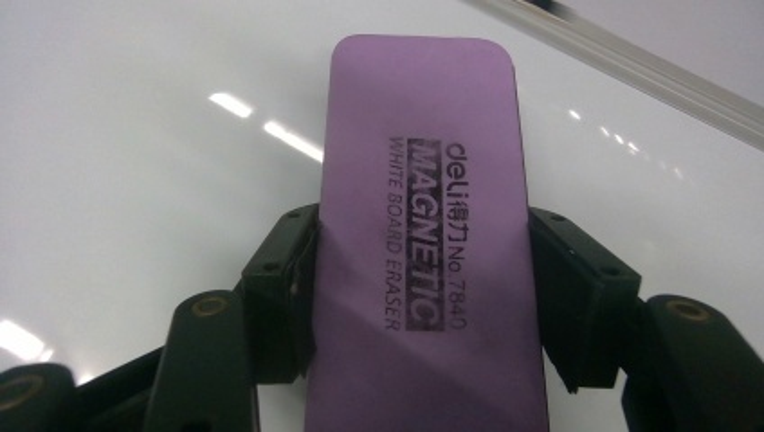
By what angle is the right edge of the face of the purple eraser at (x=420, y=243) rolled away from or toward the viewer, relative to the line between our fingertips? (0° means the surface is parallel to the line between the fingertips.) toward the viewer by 1 degree
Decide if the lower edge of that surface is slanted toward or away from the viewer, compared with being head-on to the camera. toward the viewer
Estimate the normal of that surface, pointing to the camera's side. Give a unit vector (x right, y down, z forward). x=0.00, y=-0.27, z=-0.96
